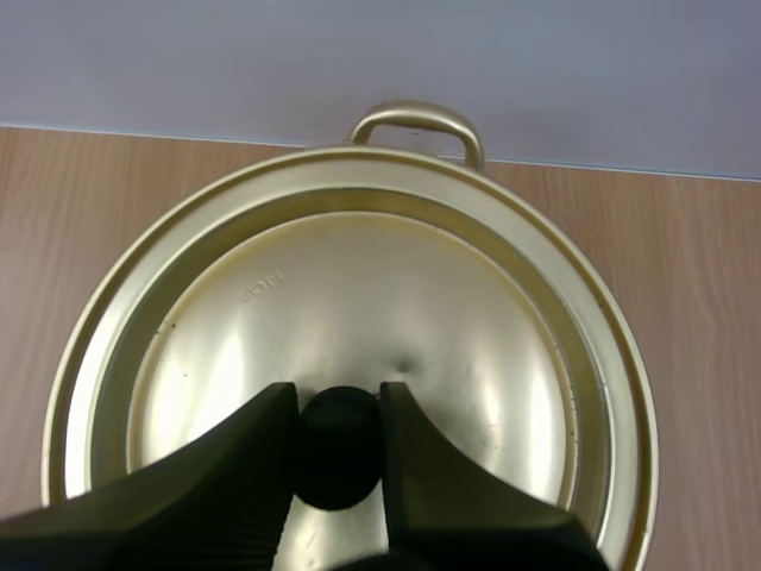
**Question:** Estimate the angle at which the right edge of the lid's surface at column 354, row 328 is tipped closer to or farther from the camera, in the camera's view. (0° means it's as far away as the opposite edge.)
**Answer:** closer to the camera by 5°

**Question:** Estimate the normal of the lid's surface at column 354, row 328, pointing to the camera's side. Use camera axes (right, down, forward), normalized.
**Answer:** [-0.03, -0.18, -0.98]

